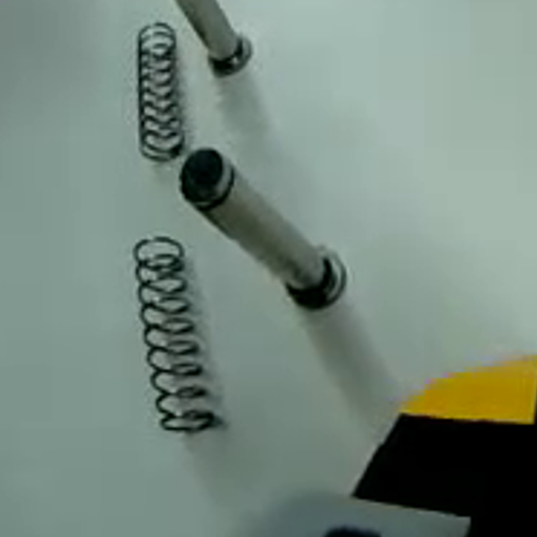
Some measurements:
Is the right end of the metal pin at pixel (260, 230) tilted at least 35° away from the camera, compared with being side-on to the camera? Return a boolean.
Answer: true
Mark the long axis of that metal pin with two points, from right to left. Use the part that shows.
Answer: (338, 297) and (187, 158)
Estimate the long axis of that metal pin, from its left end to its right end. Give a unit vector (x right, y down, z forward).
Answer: (0.44, 0.32, 0.84)
